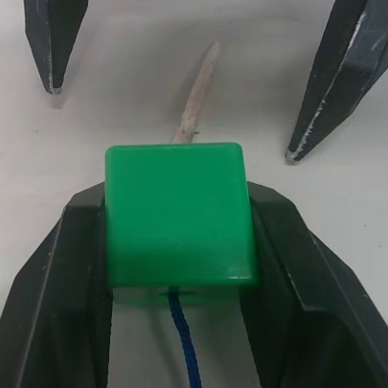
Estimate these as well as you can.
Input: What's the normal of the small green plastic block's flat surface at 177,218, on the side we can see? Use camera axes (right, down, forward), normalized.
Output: [0.07, -0.33, -0.94]
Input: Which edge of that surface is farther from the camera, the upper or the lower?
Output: The upper edge
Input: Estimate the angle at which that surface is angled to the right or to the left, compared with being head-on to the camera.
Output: 2° to the right
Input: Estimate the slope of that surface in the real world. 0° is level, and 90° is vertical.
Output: 4°
